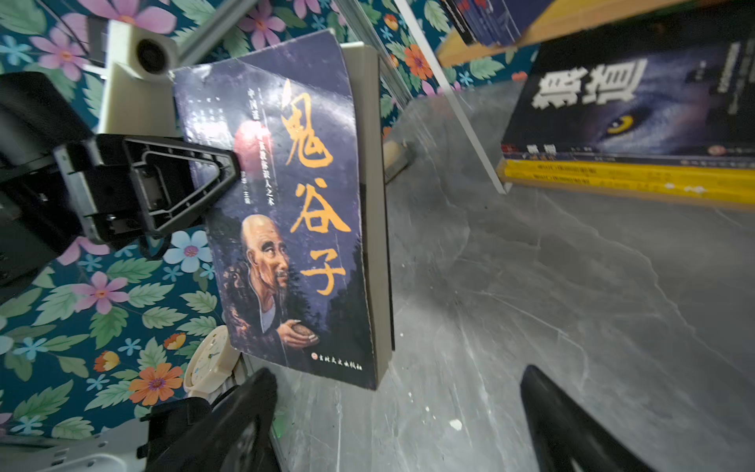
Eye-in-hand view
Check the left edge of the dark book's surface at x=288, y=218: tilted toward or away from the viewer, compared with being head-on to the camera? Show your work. Normal (right, down, forward): (-0.41, 0.28, -0.87)
Result: Away
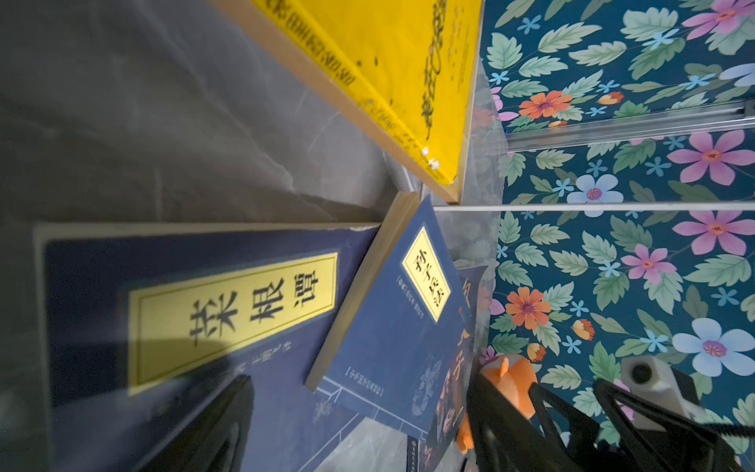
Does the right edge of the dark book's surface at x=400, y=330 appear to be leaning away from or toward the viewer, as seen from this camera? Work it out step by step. Normal (right, down, forward): (0.77, 0.17, -0.62)
Result: Away
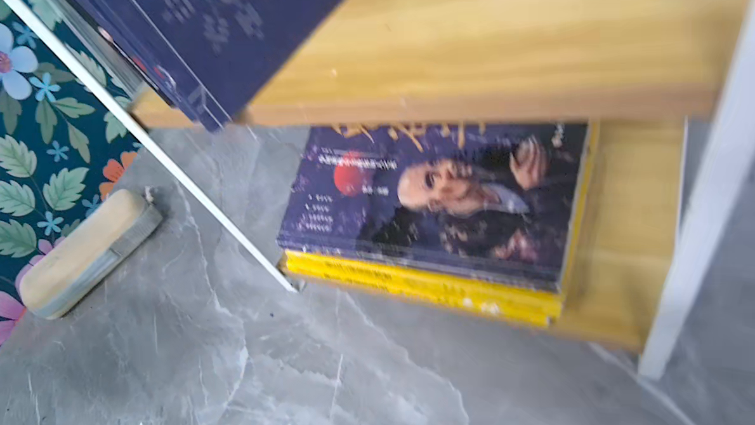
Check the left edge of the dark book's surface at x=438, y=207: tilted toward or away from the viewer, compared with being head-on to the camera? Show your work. Normal (right, down, forward): (-0.34, -0.51, -0.79)
Result: Away
